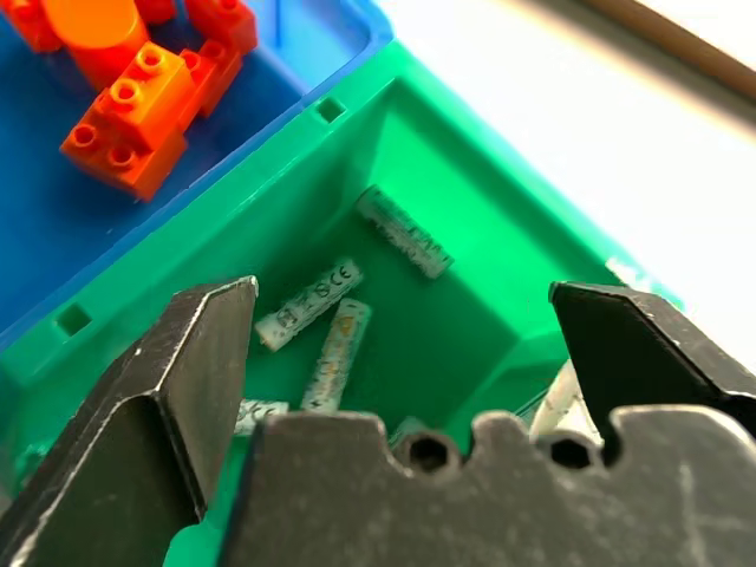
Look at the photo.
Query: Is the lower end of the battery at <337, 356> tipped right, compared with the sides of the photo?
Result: No.
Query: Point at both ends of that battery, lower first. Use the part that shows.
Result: <317, 414> and <357, 301>
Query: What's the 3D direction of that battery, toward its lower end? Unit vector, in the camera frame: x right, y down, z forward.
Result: x=-0.31, y=0.90, z=-0.29
